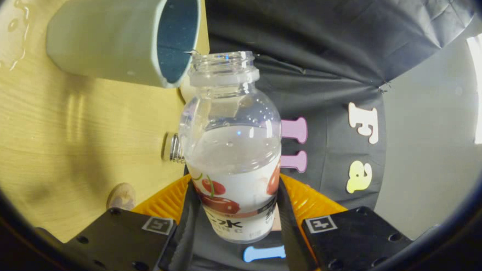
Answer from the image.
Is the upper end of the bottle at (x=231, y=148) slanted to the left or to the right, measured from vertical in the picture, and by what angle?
6 deg to the left
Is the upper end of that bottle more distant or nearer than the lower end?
Nearer
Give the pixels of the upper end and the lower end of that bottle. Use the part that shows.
(x=223, y=51) and (x=243, y=243)
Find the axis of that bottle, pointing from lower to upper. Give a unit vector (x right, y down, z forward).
[-0.07, -0.96, -0.27]
